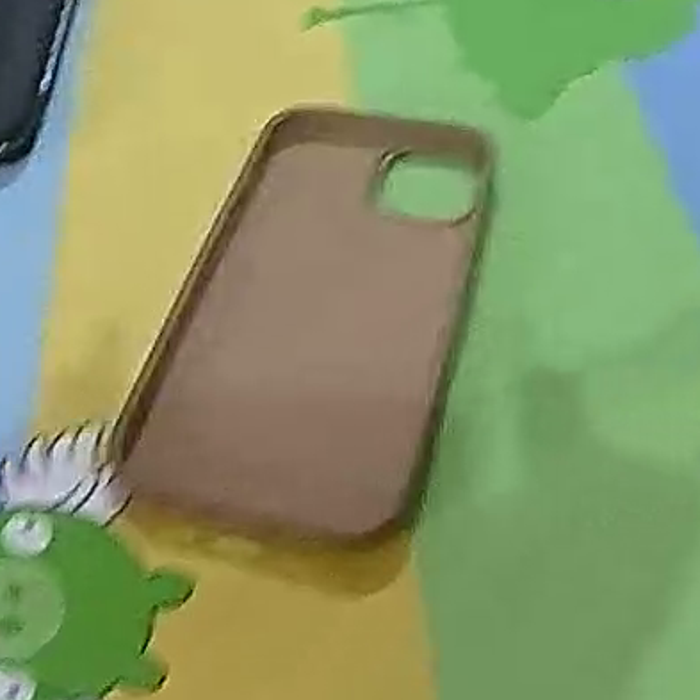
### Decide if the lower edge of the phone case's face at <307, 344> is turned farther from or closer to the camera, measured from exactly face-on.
Closer to the camera

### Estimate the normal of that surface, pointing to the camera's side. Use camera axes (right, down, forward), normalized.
x=-0.05, y=-0.57, z=-0.82

